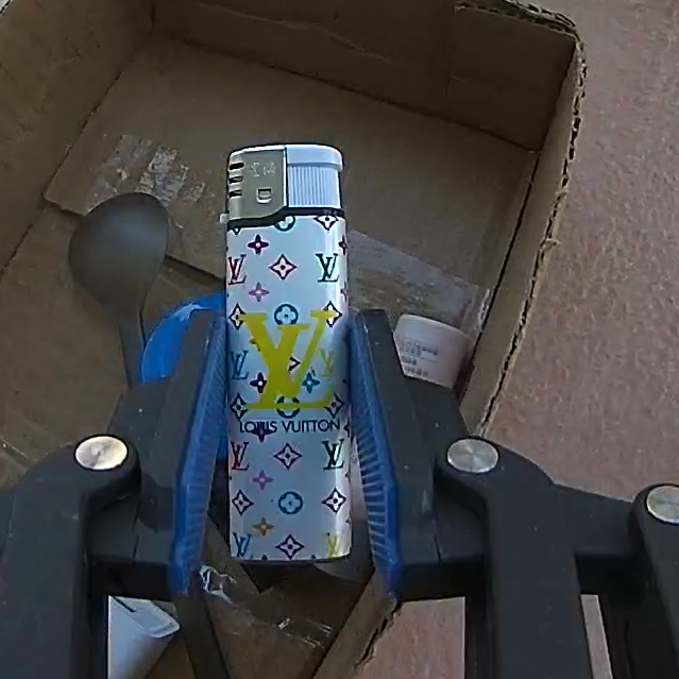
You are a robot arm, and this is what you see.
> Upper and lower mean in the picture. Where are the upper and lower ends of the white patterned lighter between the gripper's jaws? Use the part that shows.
(282, 143) and (293, 564)
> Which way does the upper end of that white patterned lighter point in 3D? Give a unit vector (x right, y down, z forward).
x=-0.04, y=-1.00, z=0.00
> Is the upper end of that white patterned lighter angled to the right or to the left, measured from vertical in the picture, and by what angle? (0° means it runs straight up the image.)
left by 2 deg
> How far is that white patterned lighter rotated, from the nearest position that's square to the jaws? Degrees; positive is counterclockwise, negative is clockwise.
2
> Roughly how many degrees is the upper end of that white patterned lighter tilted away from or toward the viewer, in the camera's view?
toward by 1 deg
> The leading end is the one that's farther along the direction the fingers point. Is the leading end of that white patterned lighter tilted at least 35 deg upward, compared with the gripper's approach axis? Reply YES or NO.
YES
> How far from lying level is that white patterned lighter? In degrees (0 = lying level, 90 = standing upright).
13 deg
